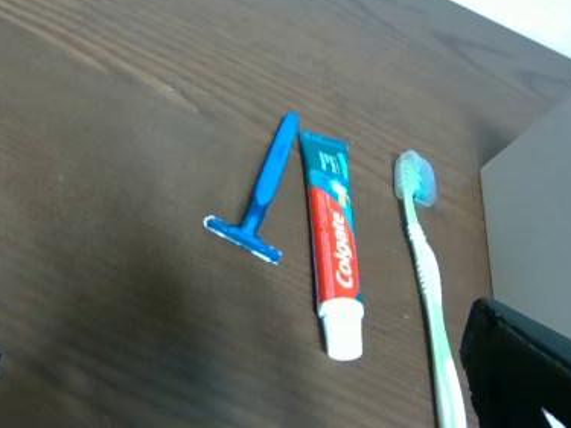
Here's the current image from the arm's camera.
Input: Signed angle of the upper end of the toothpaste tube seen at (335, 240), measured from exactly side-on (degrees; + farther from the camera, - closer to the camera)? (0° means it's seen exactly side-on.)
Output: 33
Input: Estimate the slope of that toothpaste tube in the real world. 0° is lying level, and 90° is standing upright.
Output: 1 degree
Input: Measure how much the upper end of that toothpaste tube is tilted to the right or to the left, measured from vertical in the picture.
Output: left by 5 degrees
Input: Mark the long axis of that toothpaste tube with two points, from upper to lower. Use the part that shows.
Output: (326, 129) and (344, 360)
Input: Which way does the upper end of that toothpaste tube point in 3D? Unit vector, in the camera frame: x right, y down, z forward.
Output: (0.00, -0.82, 0.57)
